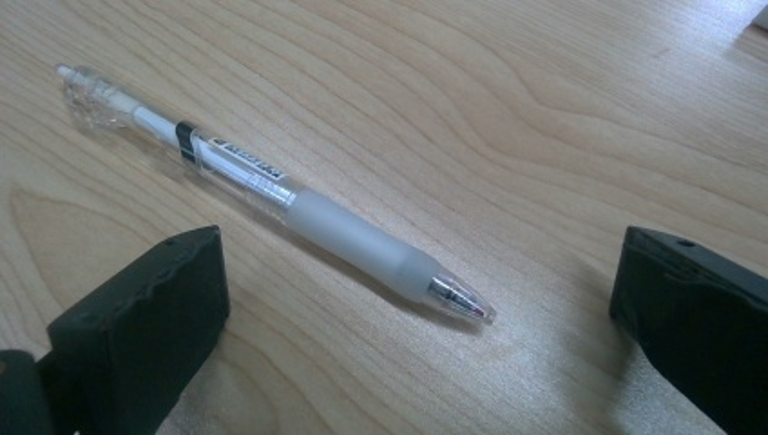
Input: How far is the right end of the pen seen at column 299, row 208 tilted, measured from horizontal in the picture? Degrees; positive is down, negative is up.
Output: 30
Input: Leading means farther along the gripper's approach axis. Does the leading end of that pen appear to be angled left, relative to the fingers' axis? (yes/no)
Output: Yes.
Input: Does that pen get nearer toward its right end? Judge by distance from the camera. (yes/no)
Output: Yes.
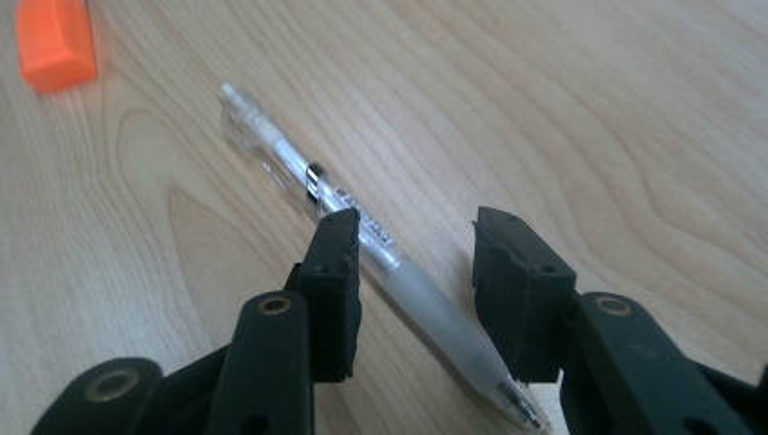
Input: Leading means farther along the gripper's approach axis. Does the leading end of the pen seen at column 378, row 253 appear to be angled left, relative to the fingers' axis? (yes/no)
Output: Yes.
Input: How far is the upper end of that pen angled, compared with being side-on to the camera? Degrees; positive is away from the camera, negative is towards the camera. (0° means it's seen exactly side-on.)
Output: 24
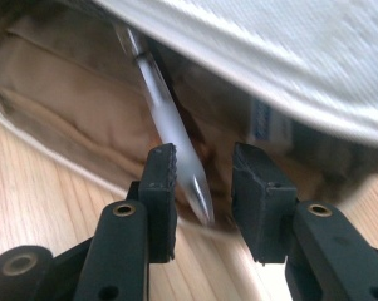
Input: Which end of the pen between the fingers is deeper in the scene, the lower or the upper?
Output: Upper.
